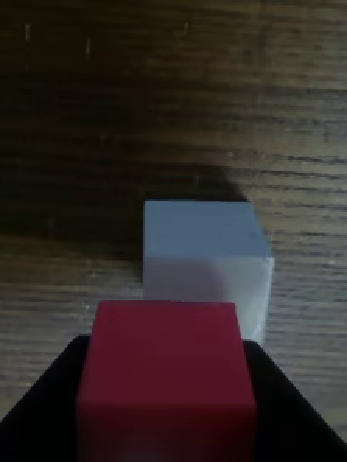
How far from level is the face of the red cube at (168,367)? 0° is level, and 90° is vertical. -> 89°.
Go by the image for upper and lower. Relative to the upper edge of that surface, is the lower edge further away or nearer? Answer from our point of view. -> Nearer.
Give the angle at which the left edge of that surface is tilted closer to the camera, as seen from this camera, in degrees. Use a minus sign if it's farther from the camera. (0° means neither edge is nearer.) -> 3
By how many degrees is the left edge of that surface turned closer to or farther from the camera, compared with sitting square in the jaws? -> 0°.
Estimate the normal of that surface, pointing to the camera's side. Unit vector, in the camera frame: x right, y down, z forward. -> [0.04, -0.88, -0.48]
